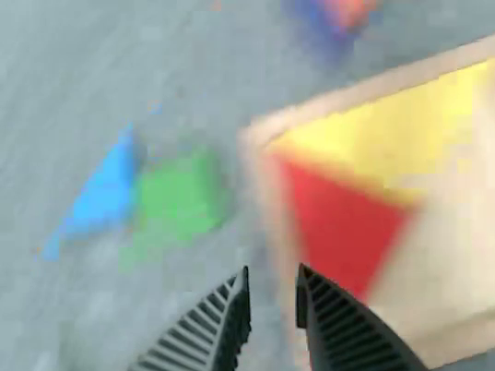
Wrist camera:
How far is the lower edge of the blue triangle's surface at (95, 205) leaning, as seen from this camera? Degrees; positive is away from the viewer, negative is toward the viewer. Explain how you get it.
Normal (right, down, forward): (-0.18, -0.10, -0.98)
Result: -4
